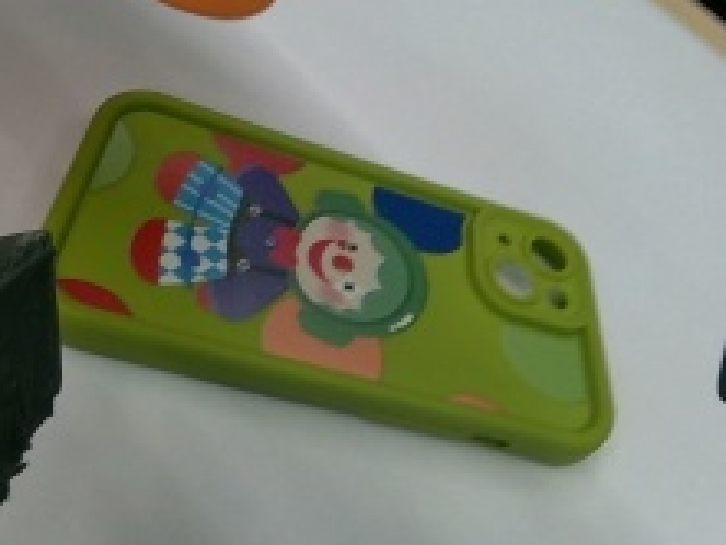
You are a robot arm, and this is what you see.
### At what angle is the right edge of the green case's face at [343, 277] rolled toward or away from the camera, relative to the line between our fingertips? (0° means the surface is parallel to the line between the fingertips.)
18 deg away

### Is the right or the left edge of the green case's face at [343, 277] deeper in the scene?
right

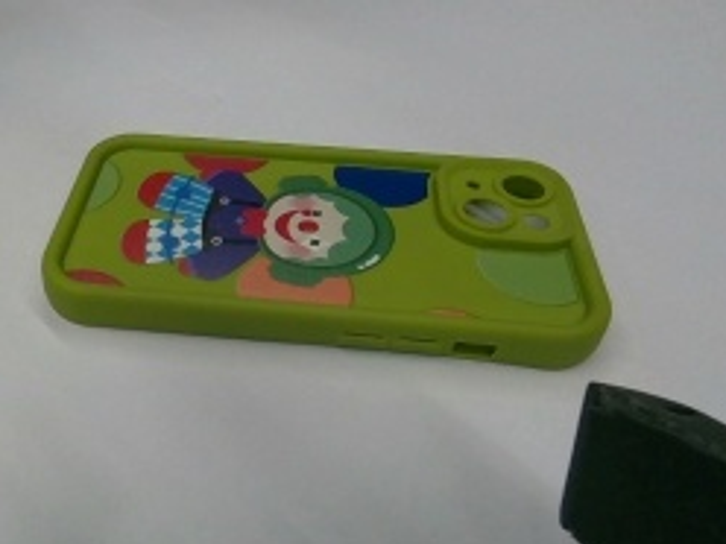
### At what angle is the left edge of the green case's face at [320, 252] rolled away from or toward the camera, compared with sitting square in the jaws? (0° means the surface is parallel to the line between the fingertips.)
3 deg away

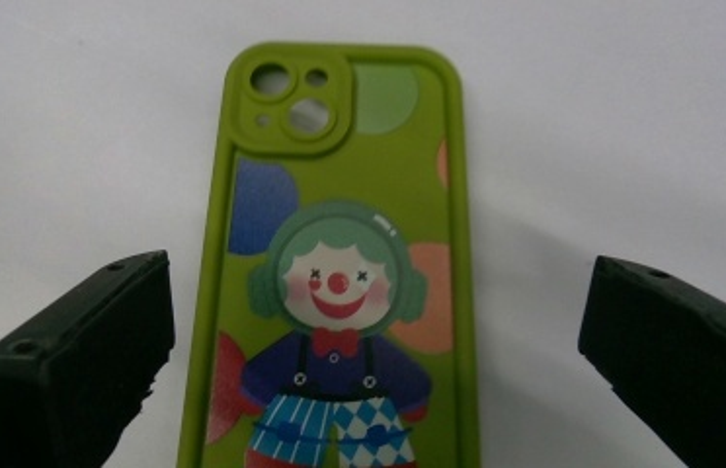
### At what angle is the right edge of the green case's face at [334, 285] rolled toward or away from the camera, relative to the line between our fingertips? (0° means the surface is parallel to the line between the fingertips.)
2 deg toward

